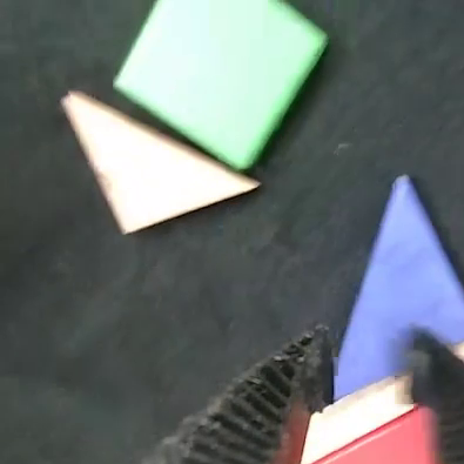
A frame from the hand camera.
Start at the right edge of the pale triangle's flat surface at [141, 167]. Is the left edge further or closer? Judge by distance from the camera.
further
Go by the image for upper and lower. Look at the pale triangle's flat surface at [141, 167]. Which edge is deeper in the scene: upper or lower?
lower
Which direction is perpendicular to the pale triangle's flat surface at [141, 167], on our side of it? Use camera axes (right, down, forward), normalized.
x=-0.28, y=0.27, z=-0.92
